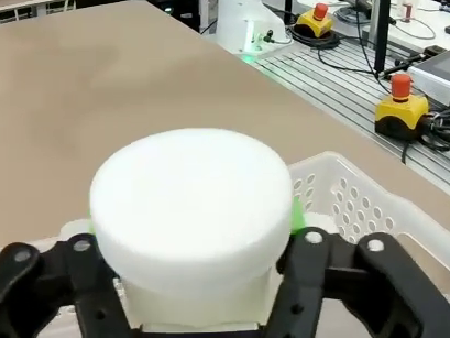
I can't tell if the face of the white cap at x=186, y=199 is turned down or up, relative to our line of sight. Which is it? up
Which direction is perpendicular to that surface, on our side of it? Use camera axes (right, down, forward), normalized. x=-0.01, y=-0.75, z=-0.66
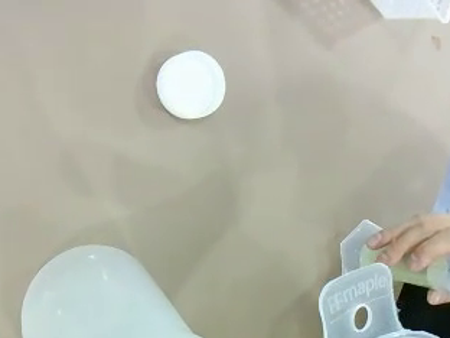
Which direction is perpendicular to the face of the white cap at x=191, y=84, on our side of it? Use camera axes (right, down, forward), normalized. x=0.55, y=-0.03, z=-0.83
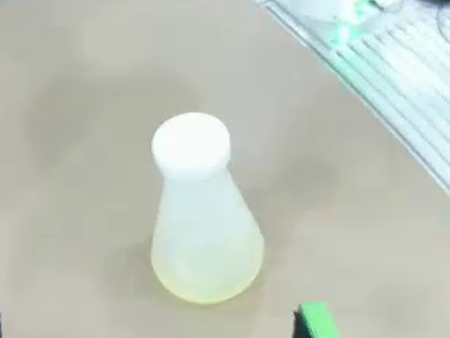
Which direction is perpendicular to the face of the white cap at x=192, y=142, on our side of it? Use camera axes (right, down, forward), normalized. x=-0.06, y=-0.60, z=-0.80
